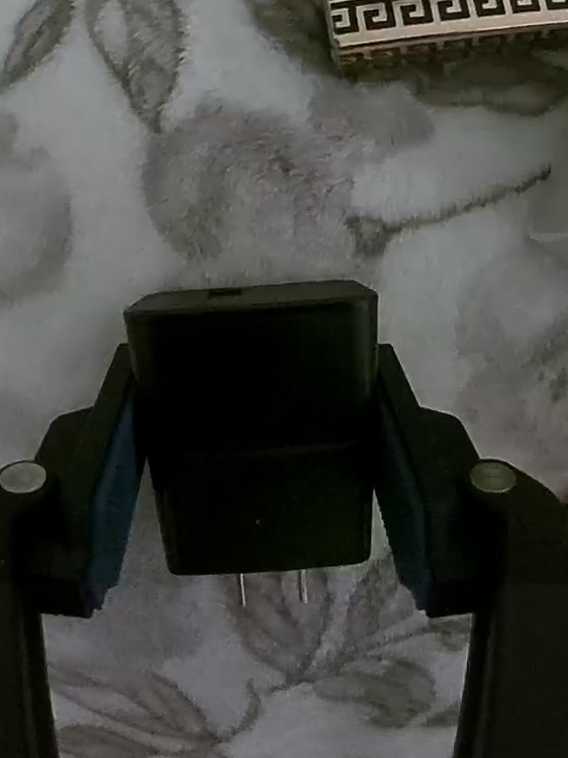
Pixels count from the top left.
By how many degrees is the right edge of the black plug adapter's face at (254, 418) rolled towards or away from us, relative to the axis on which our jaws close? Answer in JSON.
{"direction": "towards", "degrees": 2}
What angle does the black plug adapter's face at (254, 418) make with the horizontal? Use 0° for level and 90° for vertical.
8°
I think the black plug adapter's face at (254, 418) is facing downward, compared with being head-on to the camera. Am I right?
yes
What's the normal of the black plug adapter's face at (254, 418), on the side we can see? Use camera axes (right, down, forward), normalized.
x=0.02, y=0.37, z=-0.93
